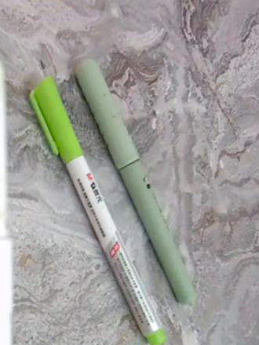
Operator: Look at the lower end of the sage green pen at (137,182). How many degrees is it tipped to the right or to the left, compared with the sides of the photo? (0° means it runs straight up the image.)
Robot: right by 24°
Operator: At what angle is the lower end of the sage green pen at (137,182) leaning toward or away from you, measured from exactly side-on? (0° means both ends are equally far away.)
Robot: away by 2°
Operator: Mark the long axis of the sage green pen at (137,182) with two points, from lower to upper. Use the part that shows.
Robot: (190,303) and (82,61)
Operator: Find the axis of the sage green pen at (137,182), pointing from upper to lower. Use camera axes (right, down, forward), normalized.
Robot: (0.44, 0.90, 0.01)
